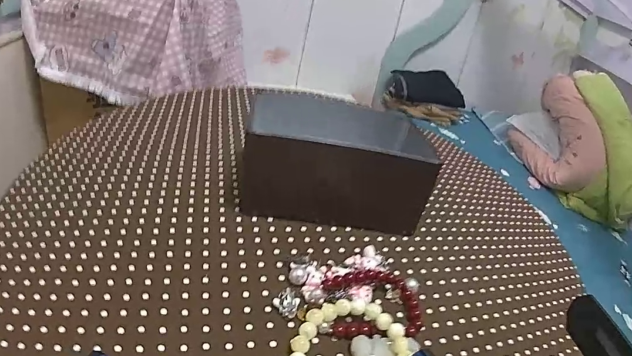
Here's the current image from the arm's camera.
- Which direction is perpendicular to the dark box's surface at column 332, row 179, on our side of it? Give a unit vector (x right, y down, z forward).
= (0.08, 0.51, -0.86)
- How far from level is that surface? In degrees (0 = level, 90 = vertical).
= 89°
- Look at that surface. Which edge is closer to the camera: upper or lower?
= the upper edge
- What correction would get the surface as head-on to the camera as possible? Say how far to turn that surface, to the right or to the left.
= turn it 8° to the left
